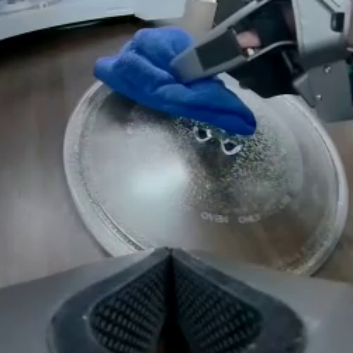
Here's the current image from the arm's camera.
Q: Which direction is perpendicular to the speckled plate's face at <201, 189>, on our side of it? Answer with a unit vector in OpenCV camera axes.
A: [0.19, -0.53, -0.83]
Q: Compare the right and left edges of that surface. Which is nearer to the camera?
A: left
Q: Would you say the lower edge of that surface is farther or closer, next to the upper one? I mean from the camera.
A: closer
